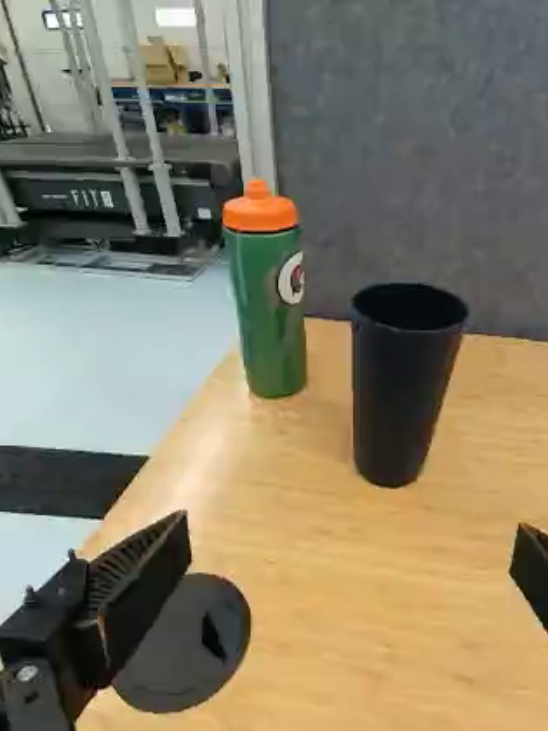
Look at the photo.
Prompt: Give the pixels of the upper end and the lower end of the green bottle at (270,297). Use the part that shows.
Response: (258,180) and (280,397)

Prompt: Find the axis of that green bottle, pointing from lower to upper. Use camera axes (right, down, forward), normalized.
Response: [-0.08, -0.86, -0.51]

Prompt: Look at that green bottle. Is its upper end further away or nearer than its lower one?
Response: nearer

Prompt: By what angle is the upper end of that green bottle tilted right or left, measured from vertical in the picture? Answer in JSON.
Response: {"direction": "left", "degrees": 6}

